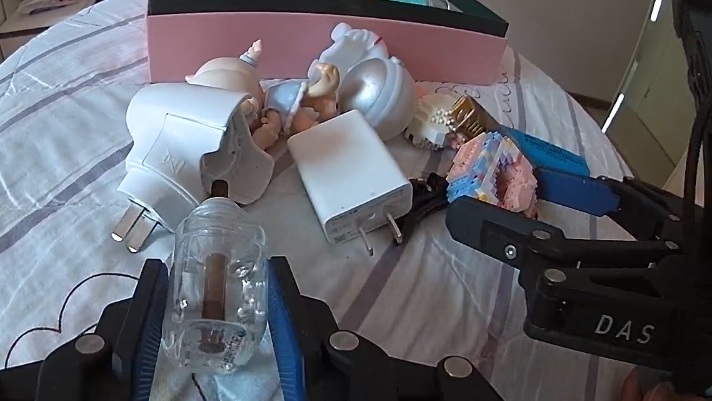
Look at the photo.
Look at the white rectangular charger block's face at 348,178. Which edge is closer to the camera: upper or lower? lower
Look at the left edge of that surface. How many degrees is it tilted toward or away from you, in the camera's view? away by 3 degrees
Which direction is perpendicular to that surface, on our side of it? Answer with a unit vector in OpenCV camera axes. (-0.01, -0.55, -0.83)
